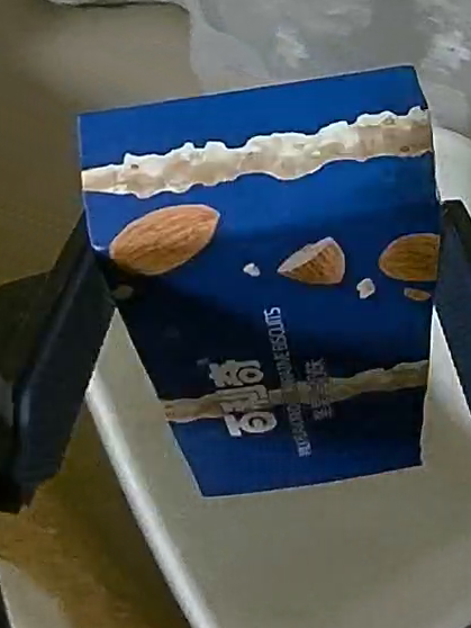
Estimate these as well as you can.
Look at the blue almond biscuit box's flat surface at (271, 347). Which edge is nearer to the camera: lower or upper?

the upper edge

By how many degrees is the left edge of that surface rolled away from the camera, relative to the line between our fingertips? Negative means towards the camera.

-5

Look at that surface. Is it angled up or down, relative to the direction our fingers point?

down

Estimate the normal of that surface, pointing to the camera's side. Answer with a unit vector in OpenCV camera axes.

[0.05, 0.76, -0.64]

